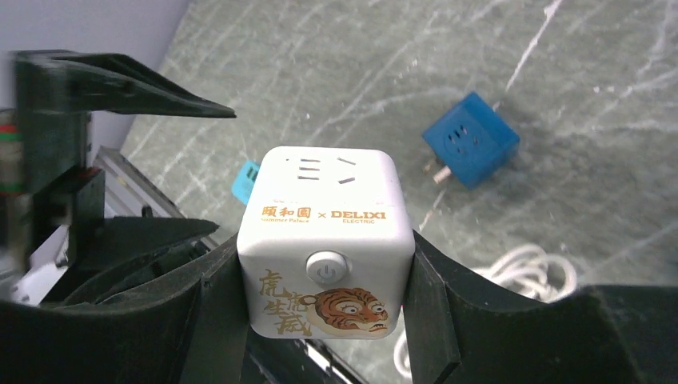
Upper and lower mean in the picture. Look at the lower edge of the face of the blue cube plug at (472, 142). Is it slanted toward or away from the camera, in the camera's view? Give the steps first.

Normal (right, down, forward): x=-0.43, y=-0.10, z=-0.90
Result: Toward the camera

